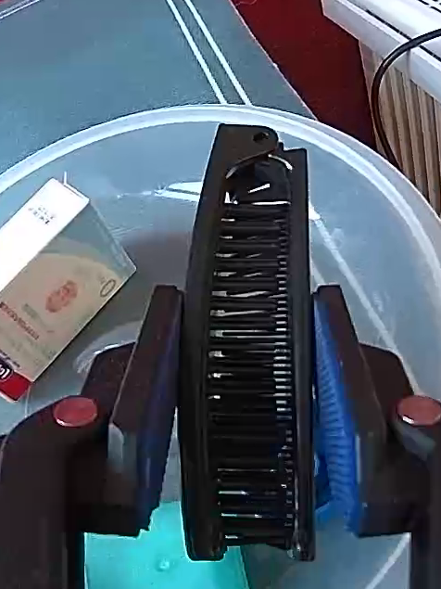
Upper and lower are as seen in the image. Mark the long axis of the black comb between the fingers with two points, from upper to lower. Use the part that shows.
(x=256, y=125) and (x=241, y=561)
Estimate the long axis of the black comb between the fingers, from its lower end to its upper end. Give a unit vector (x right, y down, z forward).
(0.06, -0.92, 0.38)
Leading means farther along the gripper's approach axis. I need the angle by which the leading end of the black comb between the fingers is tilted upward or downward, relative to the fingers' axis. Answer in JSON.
{"direction": "up", "degrees": 39}
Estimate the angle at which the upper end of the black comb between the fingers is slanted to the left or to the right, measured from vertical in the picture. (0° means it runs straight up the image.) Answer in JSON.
{"direction": "right", "degrees": 2}
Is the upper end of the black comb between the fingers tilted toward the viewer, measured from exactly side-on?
nope
